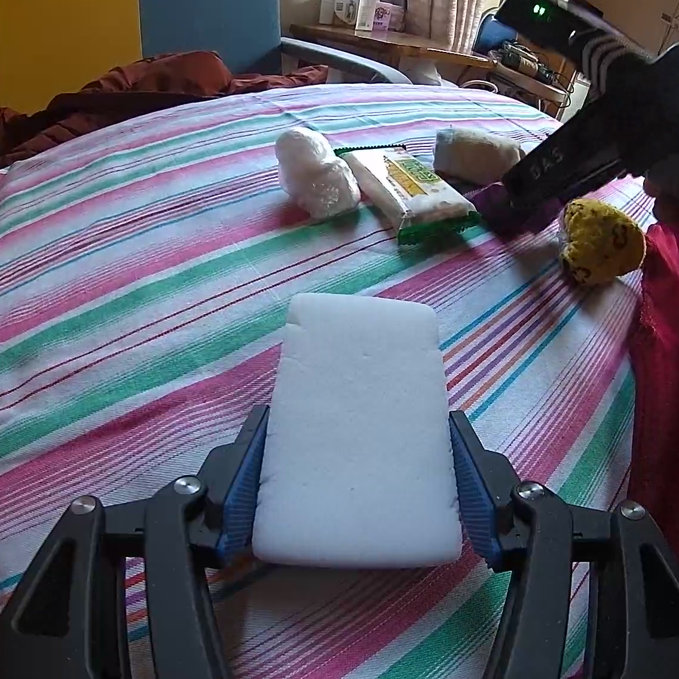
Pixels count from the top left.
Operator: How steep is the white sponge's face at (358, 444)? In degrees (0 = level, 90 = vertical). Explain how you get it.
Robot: Normal (right, down, forward): [0.07, -0.62, -0.78]
Up: [0.10, -0.61, -0.79]
Result: 2°.
